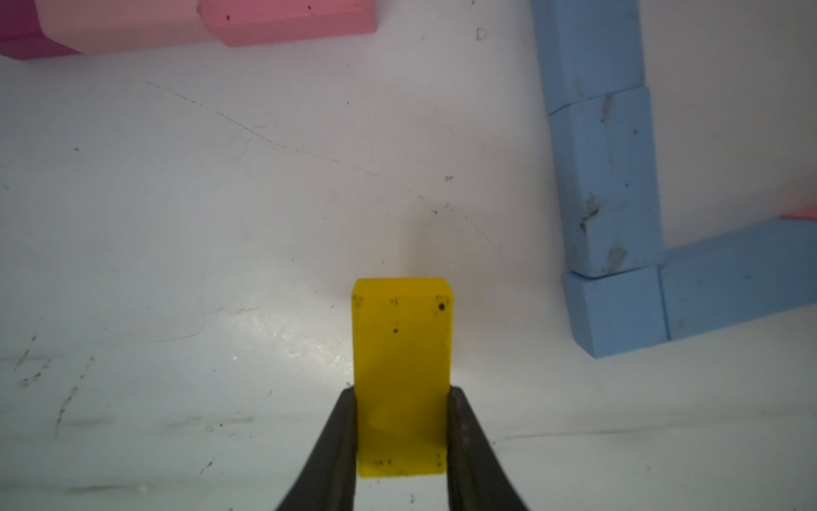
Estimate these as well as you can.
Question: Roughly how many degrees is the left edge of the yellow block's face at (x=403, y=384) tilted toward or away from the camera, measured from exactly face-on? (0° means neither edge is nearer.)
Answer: 3° toward

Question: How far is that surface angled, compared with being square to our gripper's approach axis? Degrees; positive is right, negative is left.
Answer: 2

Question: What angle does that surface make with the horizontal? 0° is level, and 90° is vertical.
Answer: 3°

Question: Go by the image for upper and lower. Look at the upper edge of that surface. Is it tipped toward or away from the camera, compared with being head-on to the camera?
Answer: Toward

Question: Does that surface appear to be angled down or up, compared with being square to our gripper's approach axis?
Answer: Up

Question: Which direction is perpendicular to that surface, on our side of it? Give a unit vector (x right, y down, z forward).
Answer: x=0.06, y=0.15, z=-0.99

